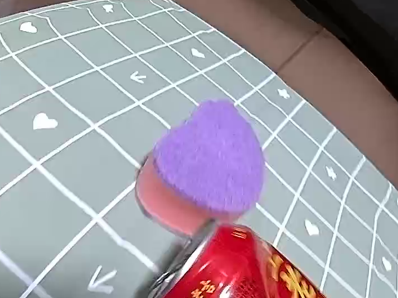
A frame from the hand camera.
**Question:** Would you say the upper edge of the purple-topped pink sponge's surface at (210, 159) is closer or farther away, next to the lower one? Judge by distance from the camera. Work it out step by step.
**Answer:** Normal (right, down, forward): x=0.46, y=-0.64, z=-0.62
Result: Farther away.

